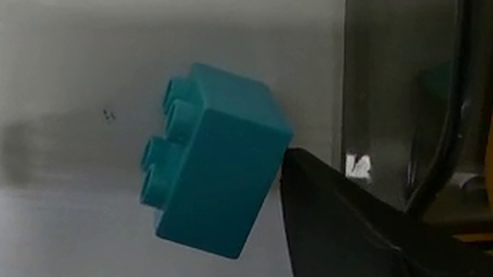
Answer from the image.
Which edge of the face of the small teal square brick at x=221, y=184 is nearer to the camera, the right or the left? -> the left edge
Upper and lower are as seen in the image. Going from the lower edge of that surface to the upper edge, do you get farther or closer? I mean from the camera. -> closer
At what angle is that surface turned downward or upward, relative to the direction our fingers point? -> 29 degrees upward
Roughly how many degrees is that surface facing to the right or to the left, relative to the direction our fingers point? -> 4 degrees to the right
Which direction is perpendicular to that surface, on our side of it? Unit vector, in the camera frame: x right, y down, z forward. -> (0.18, 0.43, -0.89)
